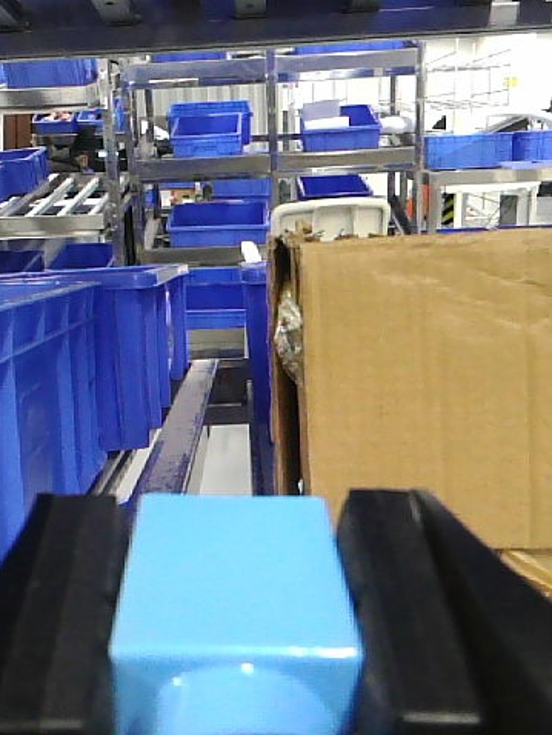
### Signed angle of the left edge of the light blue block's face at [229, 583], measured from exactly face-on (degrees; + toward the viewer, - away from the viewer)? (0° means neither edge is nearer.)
5

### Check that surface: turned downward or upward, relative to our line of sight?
up

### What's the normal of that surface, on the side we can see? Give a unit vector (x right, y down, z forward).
[0.08, -0.92, -0.39]

